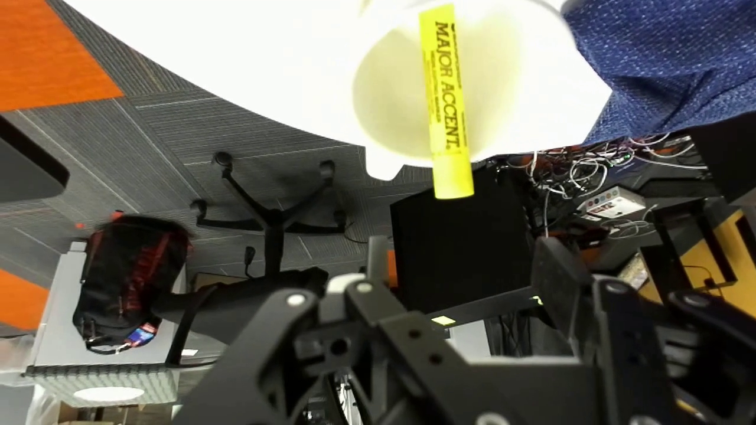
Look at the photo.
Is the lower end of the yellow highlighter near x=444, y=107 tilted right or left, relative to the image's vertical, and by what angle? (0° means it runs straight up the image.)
right by 7 degrees
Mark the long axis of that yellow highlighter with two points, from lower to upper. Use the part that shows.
x=455, y=198 and x=433, y=7
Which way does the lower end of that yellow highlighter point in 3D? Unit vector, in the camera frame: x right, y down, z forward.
(0.15, 0.97, 0.17)
